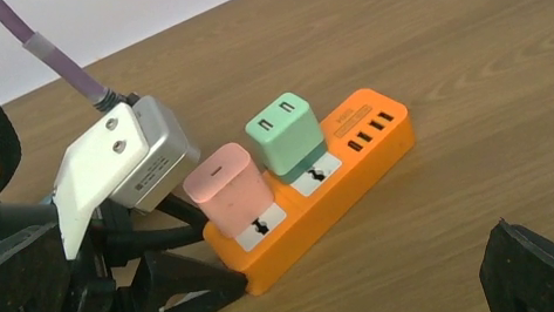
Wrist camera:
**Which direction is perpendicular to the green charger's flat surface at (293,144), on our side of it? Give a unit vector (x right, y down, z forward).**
x=0.52, y=0.48, z=-0.70

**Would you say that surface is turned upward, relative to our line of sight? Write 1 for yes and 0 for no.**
0

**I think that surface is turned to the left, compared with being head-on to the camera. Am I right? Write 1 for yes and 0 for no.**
0

